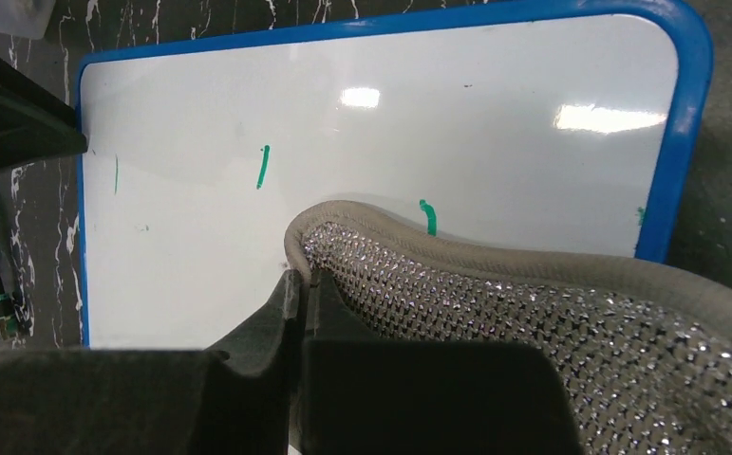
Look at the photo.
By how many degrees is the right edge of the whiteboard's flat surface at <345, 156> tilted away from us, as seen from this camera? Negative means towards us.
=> -33
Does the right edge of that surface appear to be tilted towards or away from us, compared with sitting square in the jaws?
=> towards us
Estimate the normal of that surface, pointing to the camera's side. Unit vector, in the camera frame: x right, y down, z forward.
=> (-0.51, 0.11, -0.86)
